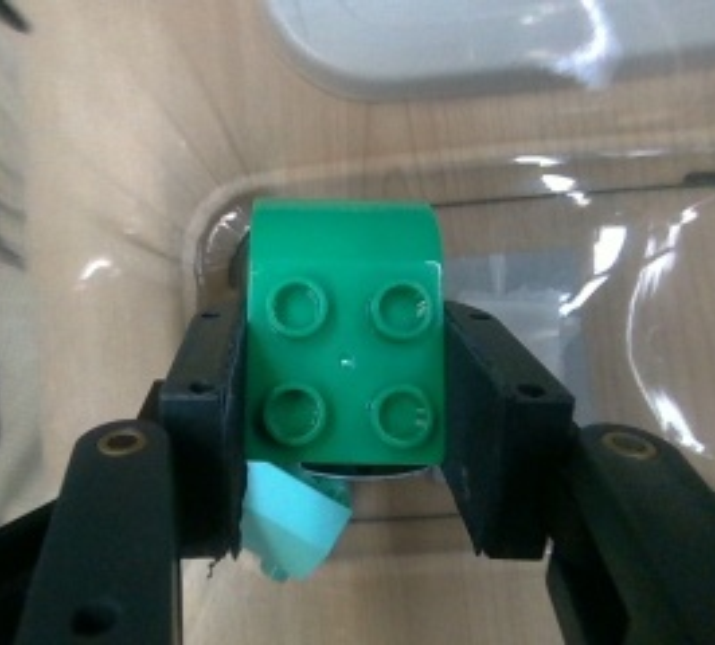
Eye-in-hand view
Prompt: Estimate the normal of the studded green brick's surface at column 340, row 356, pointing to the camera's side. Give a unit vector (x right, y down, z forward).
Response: x=0.08, y=-0.05, z=-1.00

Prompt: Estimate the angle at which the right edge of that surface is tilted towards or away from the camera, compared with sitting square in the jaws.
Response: Towards by 3 degrees

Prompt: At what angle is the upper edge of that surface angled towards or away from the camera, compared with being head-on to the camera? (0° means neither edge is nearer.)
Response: 0 degrees

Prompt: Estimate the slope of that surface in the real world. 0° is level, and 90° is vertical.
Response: 2 degrees

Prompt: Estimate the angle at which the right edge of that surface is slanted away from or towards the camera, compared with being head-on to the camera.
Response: Away by 3 degrees

